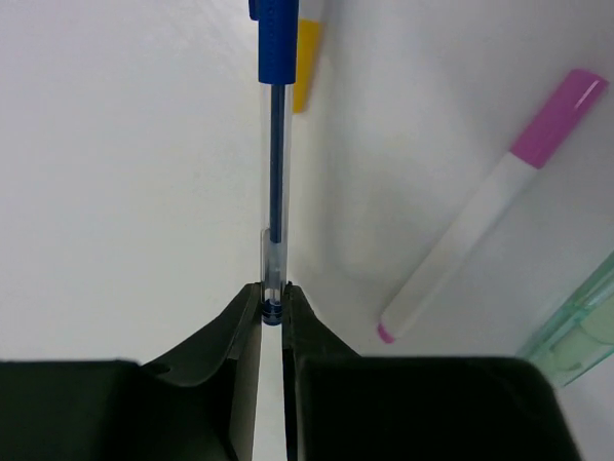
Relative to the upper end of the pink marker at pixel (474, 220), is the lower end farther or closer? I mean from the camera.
Farther

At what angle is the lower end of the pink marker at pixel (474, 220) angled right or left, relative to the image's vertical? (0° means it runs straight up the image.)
38 degrees left

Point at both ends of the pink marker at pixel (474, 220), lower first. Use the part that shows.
(381, 338) and (592, 72)

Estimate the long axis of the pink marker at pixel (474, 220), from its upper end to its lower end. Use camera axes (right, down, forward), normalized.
[-0.40, 0.77, 0.50]

